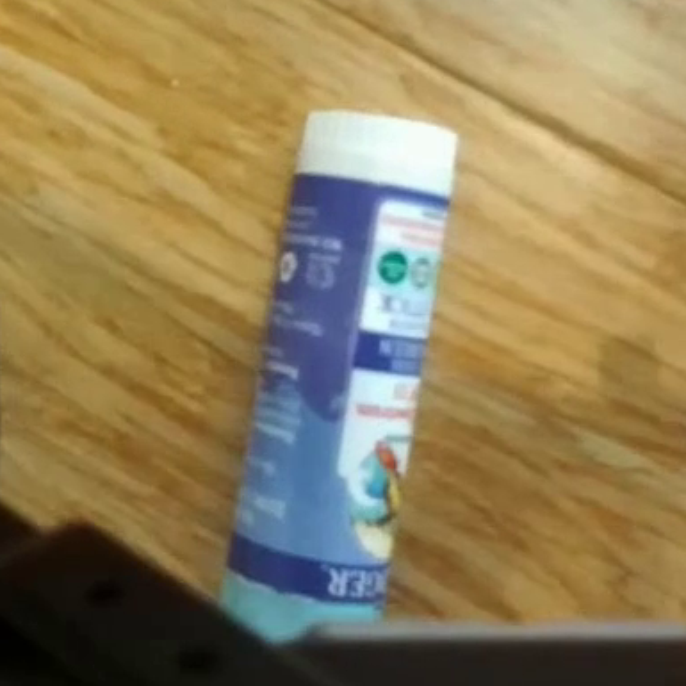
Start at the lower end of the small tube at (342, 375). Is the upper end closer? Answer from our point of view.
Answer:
yes
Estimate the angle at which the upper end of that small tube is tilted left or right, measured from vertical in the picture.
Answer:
right by 10°
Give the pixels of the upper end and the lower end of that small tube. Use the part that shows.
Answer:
(388, 116) and (294, 644)
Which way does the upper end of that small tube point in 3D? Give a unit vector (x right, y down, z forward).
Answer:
[0.18, -0.97, -0.16]
